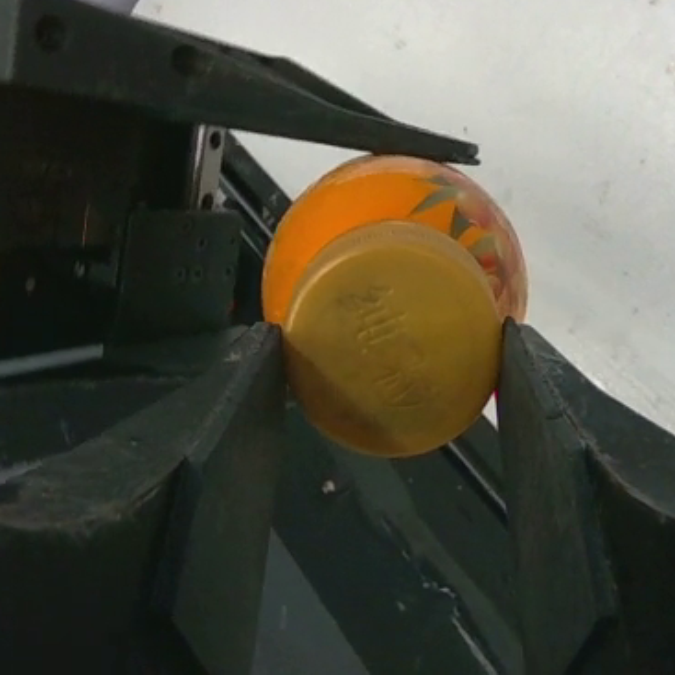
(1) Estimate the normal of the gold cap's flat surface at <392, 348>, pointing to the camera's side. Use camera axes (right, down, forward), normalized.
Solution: [-0.11, 0.19, -0.98]
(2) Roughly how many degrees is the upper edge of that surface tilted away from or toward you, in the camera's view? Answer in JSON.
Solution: {"direction": "toward", "degrees": 12}
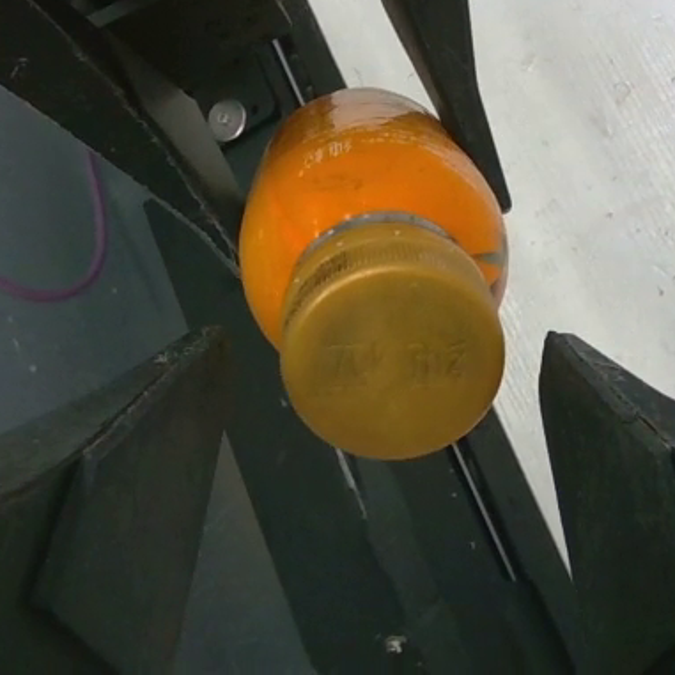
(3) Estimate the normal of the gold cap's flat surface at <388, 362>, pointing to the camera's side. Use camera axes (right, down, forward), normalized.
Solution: [-0.01, 0.42, -0.91]
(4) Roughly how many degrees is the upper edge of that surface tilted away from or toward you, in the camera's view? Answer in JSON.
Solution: {"direction": "toward", "degrees": 27}
